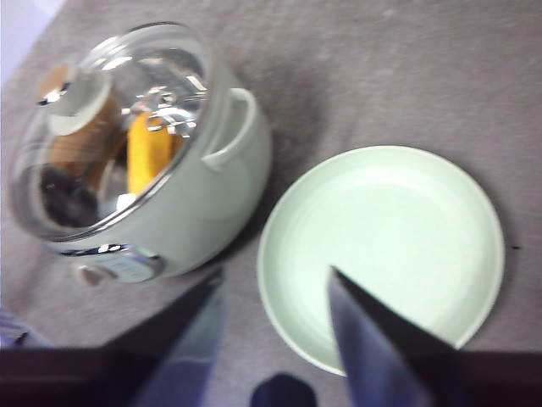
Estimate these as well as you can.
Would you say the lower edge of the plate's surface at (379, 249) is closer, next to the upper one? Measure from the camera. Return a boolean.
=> true
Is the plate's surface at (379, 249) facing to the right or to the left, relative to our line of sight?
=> left
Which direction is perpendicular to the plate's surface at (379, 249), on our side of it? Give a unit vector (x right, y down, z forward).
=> [-0.44, -0.39, -0.81]
